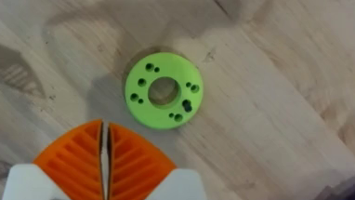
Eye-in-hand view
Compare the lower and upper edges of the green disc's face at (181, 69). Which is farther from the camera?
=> lower
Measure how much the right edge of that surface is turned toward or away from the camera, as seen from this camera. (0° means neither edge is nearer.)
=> away by 11°
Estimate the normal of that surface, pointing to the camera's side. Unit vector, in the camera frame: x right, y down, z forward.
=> x=0.18, y=0.24, z=-0.95
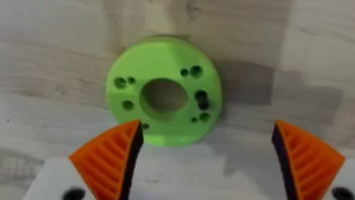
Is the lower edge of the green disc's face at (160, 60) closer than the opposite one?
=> no
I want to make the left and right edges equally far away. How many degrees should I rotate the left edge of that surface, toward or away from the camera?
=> turn it toward the camera by 9°
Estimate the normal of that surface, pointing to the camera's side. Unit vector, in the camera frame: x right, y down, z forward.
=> x=-0.09, y=0.42, z=-0.90
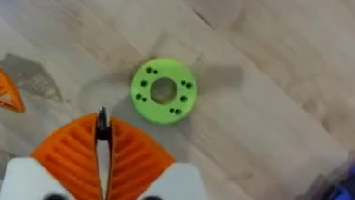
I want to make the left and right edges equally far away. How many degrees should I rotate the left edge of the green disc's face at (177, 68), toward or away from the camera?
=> turn it away from the camera by 8°
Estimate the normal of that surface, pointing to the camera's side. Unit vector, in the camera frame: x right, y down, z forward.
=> x=0.14, y=0.10, z=-0.98
